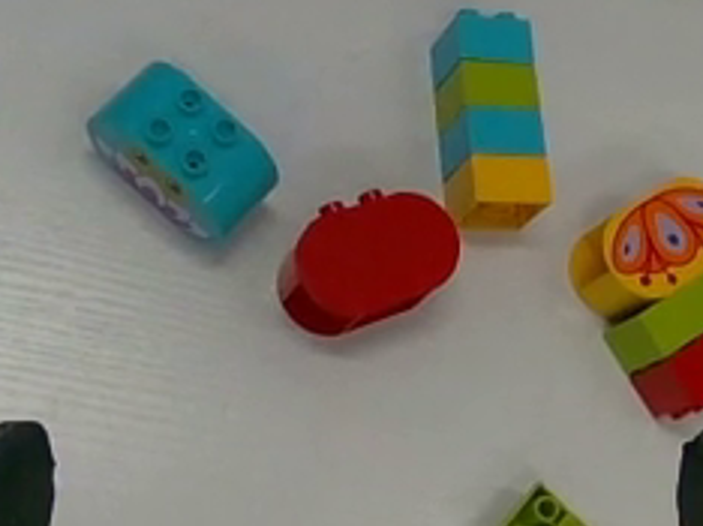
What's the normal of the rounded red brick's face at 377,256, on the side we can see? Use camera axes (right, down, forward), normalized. [0.24, -0.28, -0.93]
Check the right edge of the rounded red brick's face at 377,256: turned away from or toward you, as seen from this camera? away from me
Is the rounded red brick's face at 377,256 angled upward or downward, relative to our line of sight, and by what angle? upward by 17 degrees
